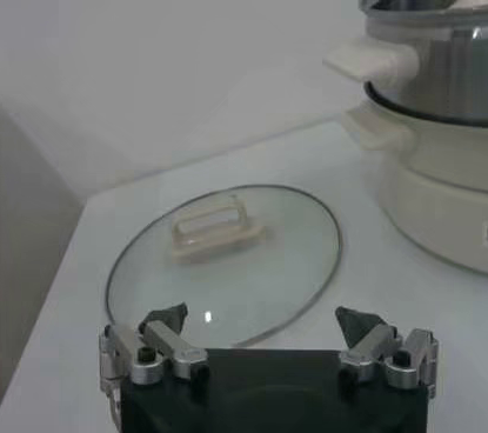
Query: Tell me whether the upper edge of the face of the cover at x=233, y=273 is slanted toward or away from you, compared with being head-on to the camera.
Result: Away
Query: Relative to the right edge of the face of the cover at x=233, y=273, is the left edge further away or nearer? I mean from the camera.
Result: Further away
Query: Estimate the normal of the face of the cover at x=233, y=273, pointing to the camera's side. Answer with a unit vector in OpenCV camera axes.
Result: [-0.25, -0.79, -0.56]
